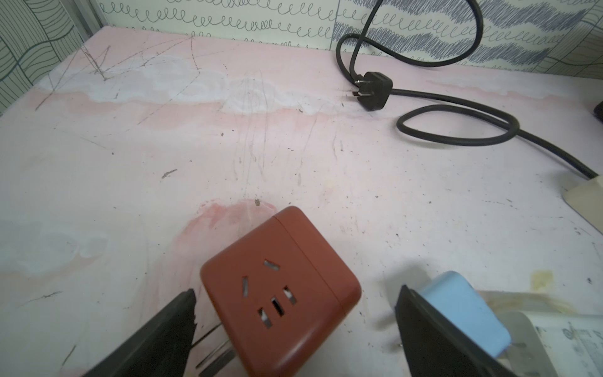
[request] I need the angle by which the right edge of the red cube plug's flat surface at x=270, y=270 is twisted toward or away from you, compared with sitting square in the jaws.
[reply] away from me by 6 degrees
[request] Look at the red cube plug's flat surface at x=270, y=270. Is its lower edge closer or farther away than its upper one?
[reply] closer
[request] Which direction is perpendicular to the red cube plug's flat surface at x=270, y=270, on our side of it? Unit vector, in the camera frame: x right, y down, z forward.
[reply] x=0.12, y=-0.56, z=-0.82
